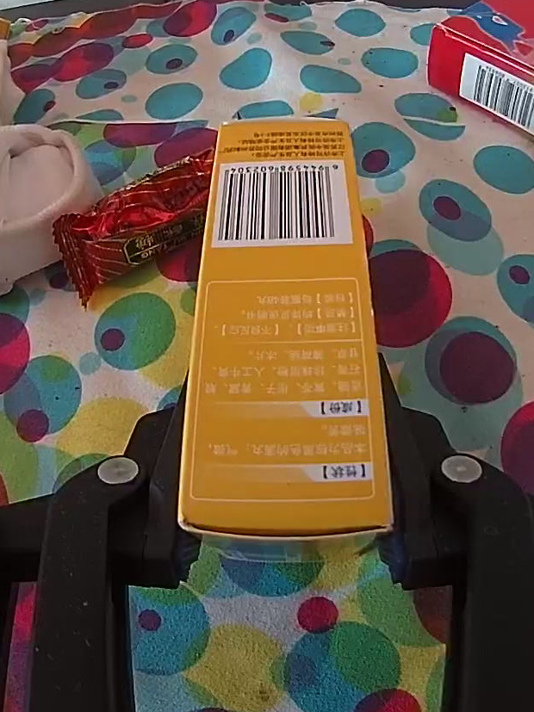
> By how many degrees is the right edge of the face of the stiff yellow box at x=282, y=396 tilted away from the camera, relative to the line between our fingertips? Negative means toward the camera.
-1
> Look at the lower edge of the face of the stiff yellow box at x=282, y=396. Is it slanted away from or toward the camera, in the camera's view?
toward the camera
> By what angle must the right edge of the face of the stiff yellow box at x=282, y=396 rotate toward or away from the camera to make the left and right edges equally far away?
turn it 1° away from the camera
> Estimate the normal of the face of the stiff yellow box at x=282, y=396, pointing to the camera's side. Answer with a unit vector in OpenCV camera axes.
[-0.04, -0.45, -0.89]
